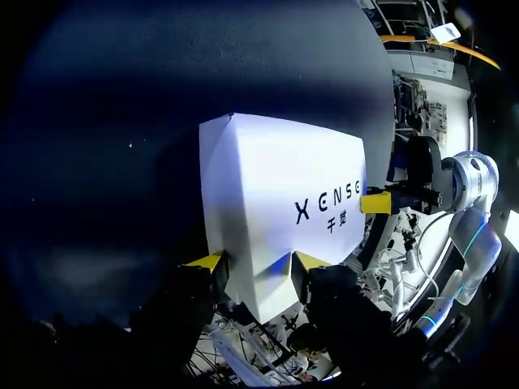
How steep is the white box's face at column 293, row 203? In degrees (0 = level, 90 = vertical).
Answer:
14°
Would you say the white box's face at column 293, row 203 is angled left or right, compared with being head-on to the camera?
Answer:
right
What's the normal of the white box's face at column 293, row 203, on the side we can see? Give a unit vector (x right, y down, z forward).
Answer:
x=0.59, y=0.05, z=-0.80
